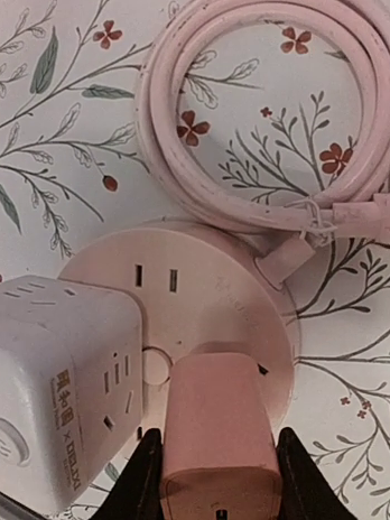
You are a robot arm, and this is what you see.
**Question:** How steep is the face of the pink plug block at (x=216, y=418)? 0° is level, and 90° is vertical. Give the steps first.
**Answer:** Normal (right, down, forward): x=-0.01, y=-0.95, z=-0.30
Up: x=-0.30, y=0.17, z=-0.94
Result: 83 deg

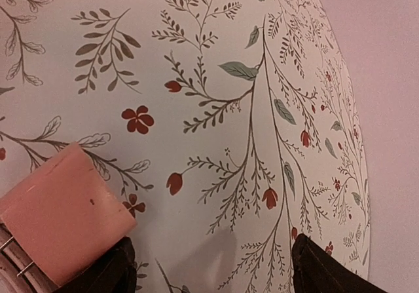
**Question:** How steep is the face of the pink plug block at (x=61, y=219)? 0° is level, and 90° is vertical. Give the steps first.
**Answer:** Normal (right, down, forward): x=0.53, y=-0.15, z=-0.83
Up: x=0.53, y=-0.19, z=-0.83
Result: 3 deg

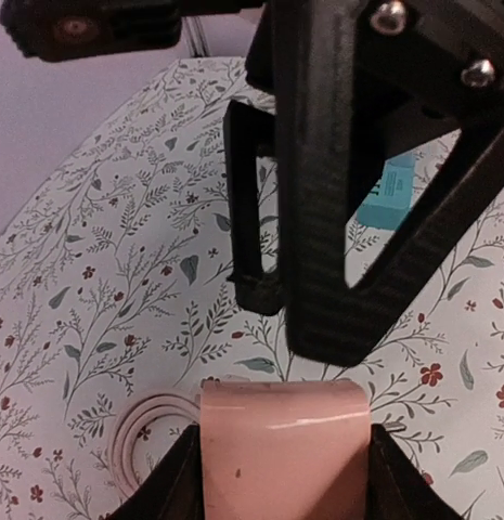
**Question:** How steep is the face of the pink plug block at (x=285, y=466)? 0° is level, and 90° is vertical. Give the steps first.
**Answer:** Normal (right, down, forward): x=0.04, y=-0.13, z=-0.99
Up: x=-0.22, y=-0.57, z=-0.79
Result: 32 deg

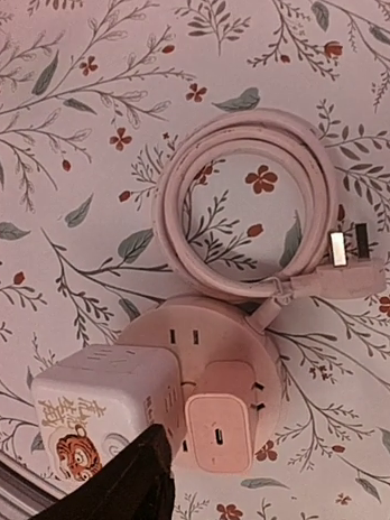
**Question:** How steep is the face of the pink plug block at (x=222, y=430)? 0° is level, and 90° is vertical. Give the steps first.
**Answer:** Normal (right, down, forward): x=-0.26, y=0.13, z=-0.96
Up: x=-0.24, y=0.07, z=-0.97
Result: 4 deg

